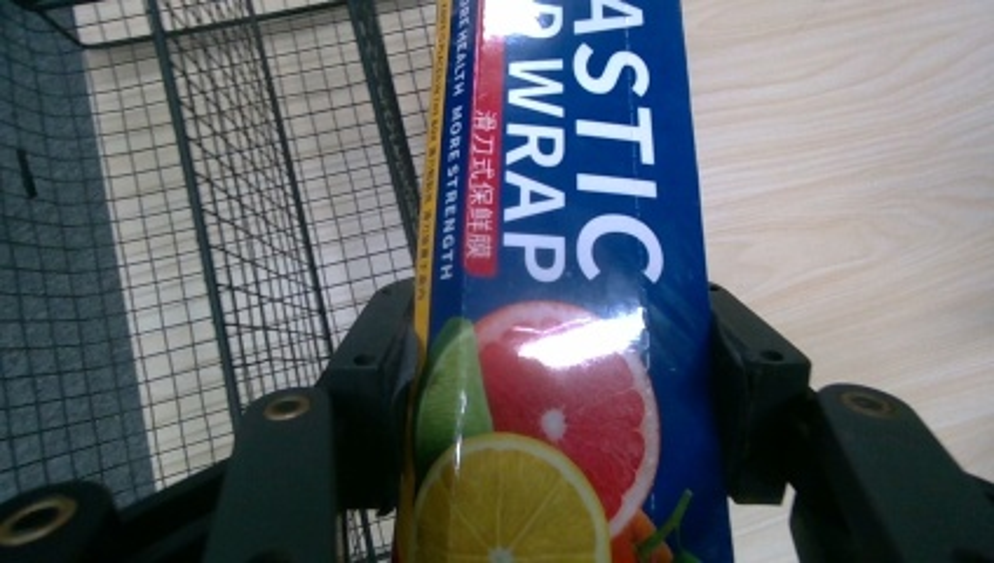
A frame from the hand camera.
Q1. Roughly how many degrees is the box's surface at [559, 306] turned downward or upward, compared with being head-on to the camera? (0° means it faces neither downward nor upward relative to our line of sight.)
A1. 15 degrees up

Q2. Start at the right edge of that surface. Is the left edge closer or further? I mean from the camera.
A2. Closer

